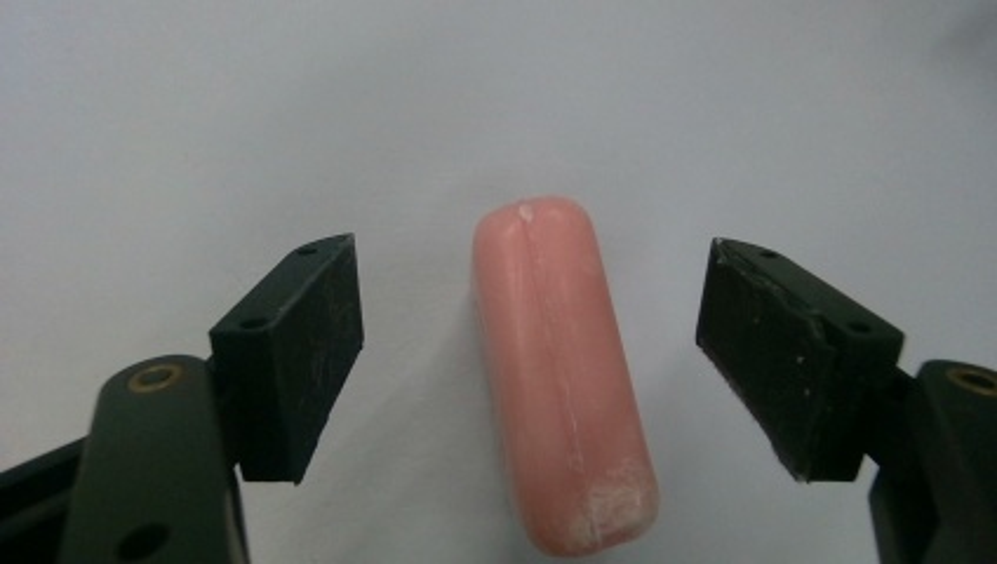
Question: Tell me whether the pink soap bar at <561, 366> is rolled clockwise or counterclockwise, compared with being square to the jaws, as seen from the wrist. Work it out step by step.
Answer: Ends: upper <530, 199>; lower <596, 552>
Axis, lower to upper (right, down, forward): (-0.15, -0.95, 0.27)
Fingers: (0.00, -0.30, 0.95)
Result: Counterclockwise

